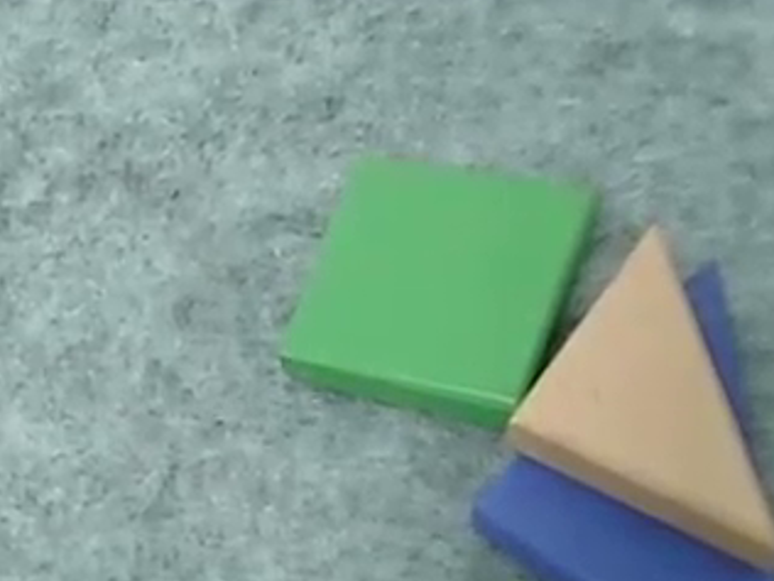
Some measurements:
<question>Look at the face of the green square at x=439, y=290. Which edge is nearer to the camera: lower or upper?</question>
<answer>lower</answer>
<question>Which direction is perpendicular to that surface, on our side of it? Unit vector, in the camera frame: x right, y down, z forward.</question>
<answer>(-0.04, -0.51, -0.86)</answer>
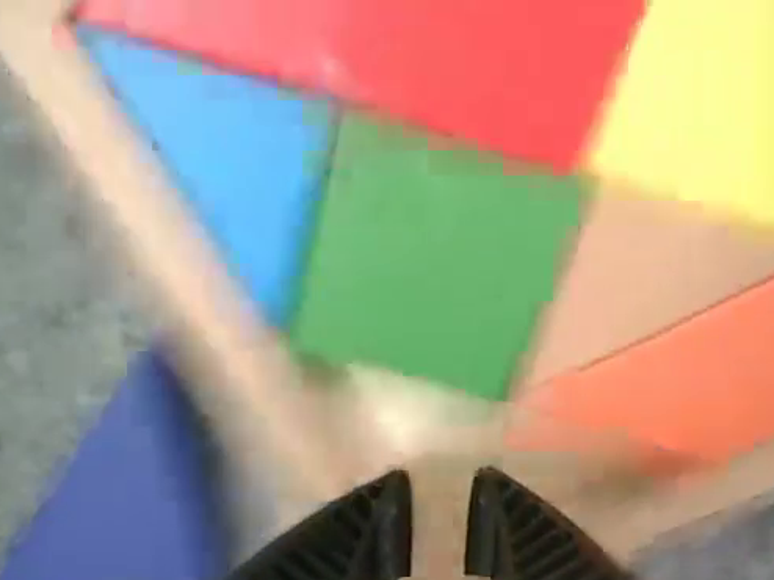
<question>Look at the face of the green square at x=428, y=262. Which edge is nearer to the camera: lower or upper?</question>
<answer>upper</answer>
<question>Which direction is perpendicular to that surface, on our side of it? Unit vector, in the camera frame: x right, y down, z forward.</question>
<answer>(-0.10, 0.36, -0.93)</answer>
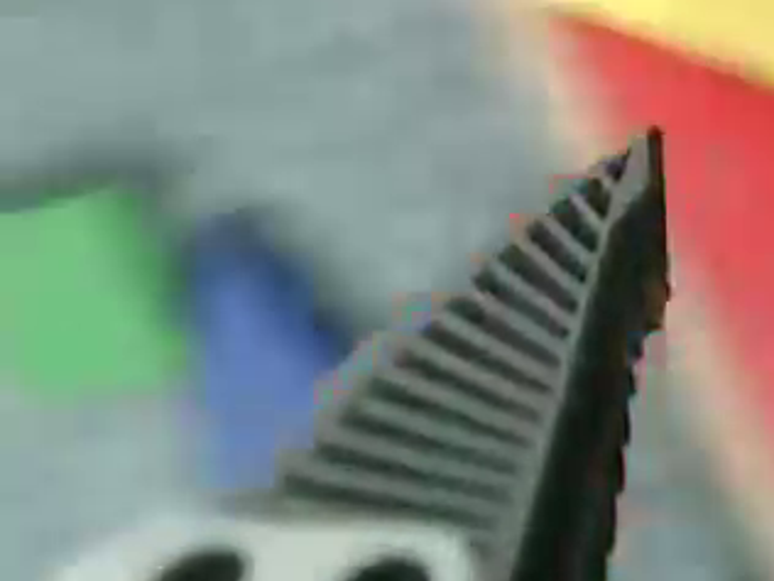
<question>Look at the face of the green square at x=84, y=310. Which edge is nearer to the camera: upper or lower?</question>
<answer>upper</answer>
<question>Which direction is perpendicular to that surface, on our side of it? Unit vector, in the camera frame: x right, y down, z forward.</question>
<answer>(-0.31, 0.38, -0.87)</answer>
